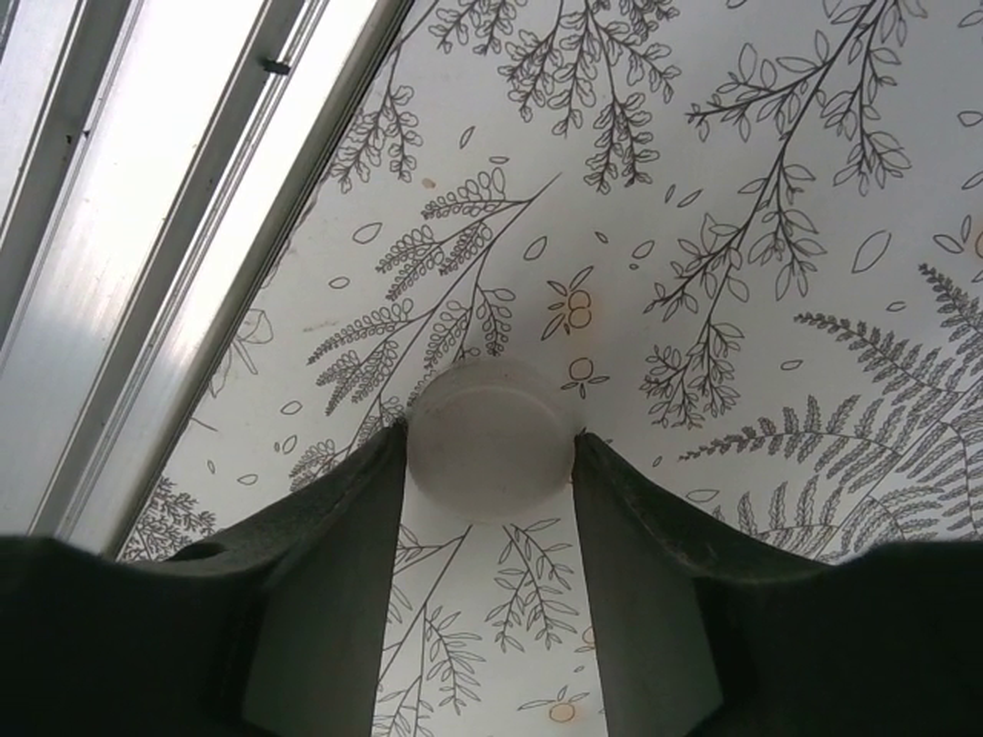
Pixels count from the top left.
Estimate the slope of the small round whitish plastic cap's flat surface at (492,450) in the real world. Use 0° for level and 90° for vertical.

1 deg.

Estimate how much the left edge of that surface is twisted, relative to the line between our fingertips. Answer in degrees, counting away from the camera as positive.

0

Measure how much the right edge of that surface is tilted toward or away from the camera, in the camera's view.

0 deg.

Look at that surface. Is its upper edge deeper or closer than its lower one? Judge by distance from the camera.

Closer.

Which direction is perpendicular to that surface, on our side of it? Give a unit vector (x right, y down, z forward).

x=0.00, y=0.39, z=-0.92

